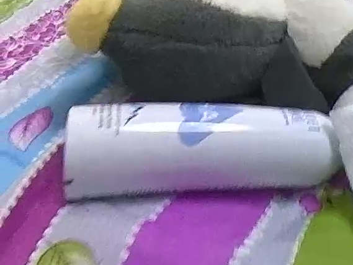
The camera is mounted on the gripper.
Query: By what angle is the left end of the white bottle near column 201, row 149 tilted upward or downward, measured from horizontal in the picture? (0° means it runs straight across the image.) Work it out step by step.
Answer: Ends: left column 64, row 153; right column 342, row 155
Result: 0°.
